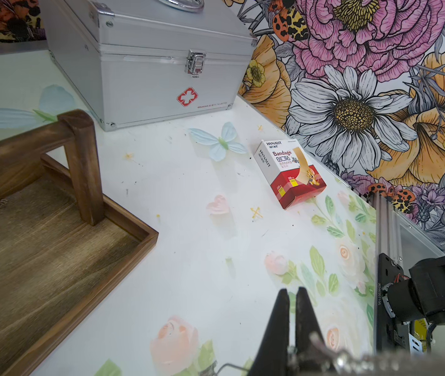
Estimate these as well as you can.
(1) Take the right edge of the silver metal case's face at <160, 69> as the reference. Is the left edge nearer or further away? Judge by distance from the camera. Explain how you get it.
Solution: Normal (right, down, forward): [0.59, 0.74, -0.32]
Result: Nearer.
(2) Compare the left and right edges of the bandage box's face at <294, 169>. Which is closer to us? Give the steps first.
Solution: Normal (right, down, forward): [0.28, -0.55, -0.79]
Result: The left edge.
